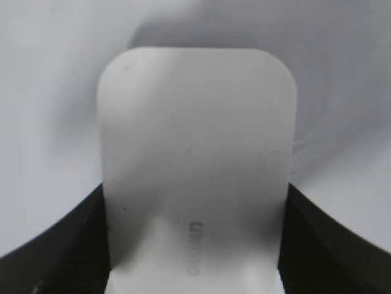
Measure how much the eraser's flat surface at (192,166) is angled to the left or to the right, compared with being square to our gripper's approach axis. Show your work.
Normal (right, down, forward): [-0.01, 0.27, -0.96]
Fingers: [-0.02, -0.45, 0.89]
Result: 2° left

